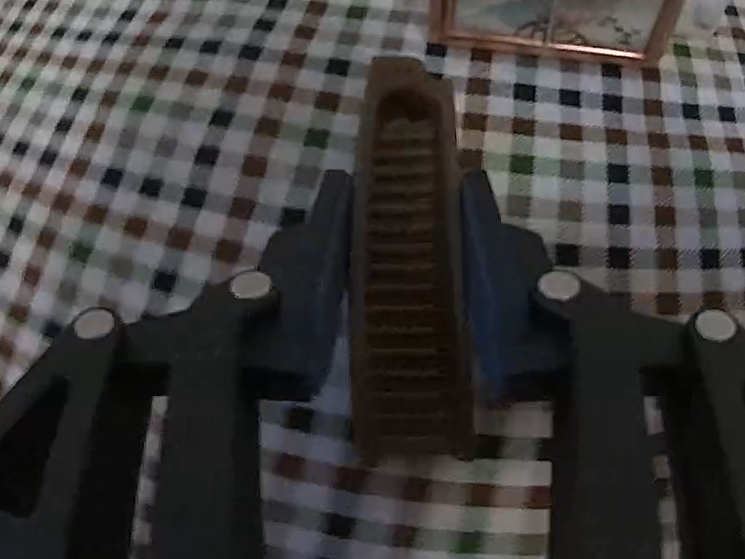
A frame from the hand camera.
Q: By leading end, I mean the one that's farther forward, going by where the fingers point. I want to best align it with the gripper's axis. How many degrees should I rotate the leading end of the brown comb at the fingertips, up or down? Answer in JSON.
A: {"turn": "down", "degrees": 38}
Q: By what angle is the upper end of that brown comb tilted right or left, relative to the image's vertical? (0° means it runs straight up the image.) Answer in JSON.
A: {"direction": "left", "degrees": 1}
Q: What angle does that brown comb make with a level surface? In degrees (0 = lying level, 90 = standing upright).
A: 3 degrees
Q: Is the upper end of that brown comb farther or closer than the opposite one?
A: farther
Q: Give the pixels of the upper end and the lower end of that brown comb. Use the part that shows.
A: (406, 56) and (415, 462)
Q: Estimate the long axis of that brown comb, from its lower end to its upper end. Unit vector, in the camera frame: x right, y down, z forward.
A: (0.01, -0.98, 0.20)
